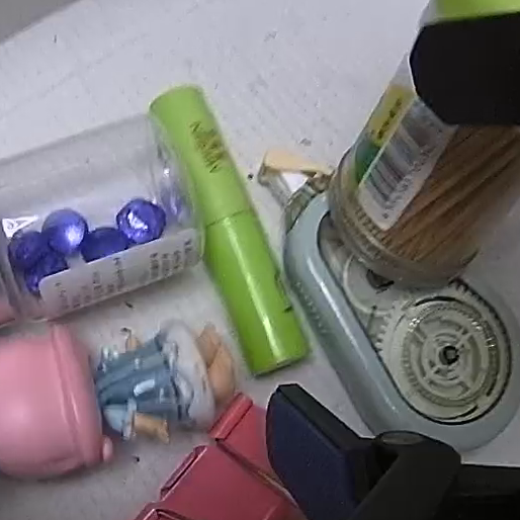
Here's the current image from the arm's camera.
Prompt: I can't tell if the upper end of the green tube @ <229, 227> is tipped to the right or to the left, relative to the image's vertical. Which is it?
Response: To the left.

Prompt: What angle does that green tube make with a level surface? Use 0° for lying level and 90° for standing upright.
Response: 5 degrees.

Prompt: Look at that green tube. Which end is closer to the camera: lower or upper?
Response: The lower end.

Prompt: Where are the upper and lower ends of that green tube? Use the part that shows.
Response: <175, 87> and <280, 367>

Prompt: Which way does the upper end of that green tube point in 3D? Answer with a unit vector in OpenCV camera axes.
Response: (-0.35, -0.93, 0.14)

